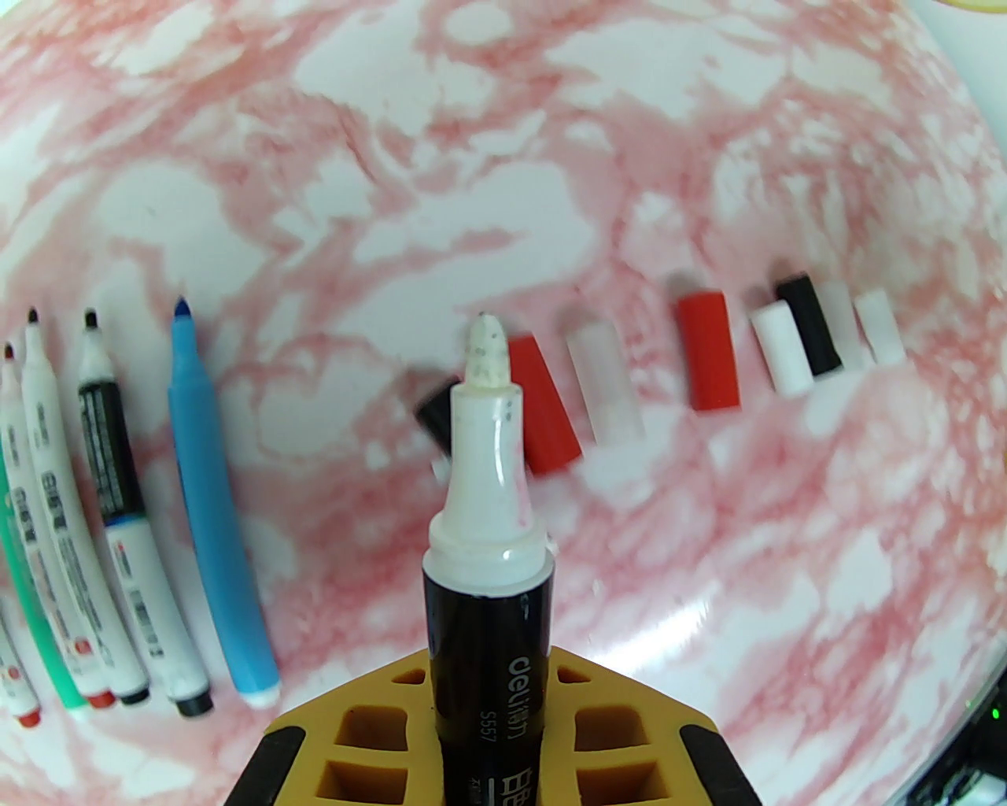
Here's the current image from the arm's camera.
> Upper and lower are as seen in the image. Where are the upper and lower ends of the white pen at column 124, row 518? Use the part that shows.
column 91, row 309 and column 197, row 715
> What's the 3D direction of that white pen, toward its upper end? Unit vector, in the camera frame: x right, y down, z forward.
[-0.27, -0.96, 0.05]
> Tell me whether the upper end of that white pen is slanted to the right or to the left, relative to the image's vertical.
Left
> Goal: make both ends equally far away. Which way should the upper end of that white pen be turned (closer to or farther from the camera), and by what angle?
Turn it 2 deg closer to the camera
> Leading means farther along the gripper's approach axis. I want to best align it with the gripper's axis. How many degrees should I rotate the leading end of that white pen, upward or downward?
Turn it 59 deg down
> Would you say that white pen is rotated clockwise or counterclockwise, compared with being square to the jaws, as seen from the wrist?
CCW
